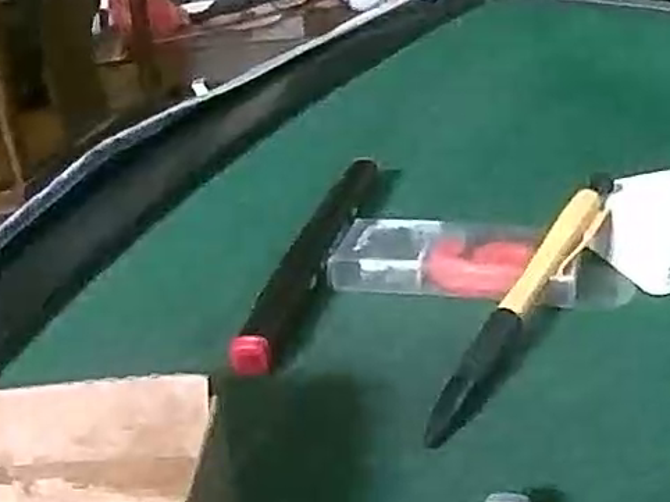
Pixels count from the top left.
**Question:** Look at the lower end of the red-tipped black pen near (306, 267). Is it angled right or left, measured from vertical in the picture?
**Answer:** Left

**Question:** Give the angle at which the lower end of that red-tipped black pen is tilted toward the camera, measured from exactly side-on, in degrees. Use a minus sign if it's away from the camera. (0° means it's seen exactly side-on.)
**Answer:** 54

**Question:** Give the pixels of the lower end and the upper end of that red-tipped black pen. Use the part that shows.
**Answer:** (246, 378) and (371, 159)

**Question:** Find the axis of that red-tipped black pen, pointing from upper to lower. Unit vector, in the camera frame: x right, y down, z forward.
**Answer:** x=-0.26, y=0.52, z=-0.81

